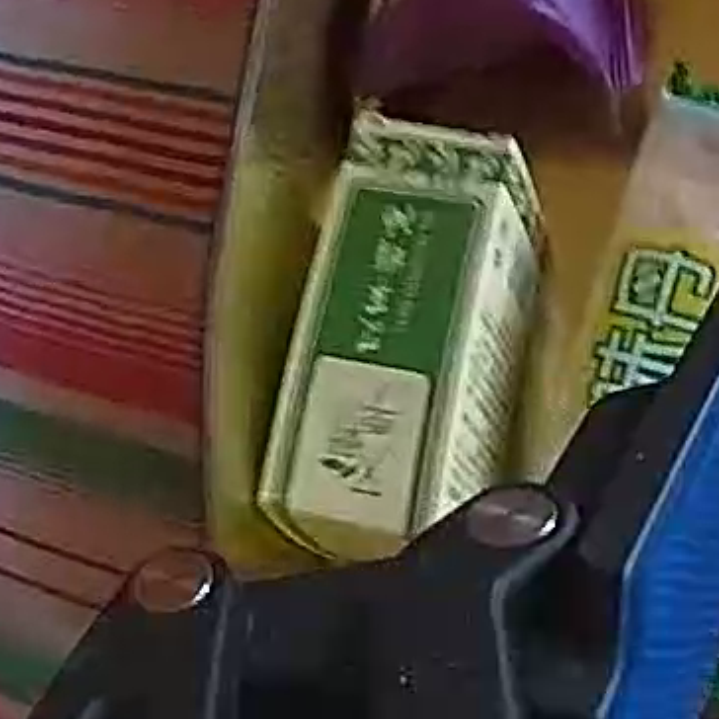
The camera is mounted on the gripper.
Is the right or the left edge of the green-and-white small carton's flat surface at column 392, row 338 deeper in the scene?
left
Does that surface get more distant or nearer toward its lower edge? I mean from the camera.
nearer
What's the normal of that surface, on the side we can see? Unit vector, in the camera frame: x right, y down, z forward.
(-0.28, -0.37, -0.89)
